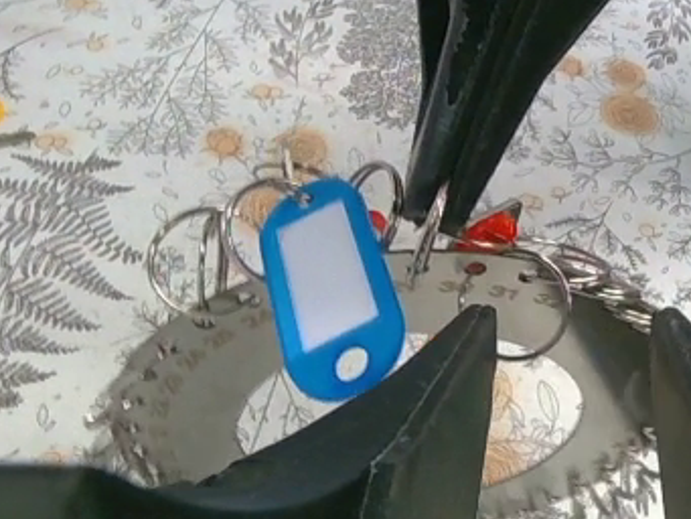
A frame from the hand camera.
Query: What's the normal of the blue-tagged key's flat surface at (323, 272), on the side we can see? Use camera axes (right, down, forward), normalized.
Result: [-0.40, -0.54, -0.74]
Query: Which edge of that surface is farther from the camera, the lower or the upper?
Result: Upper
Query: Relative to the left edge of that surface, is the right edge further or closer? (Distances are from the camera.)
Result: Closer
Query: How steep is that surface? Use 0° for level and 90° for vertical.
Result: 23 deg
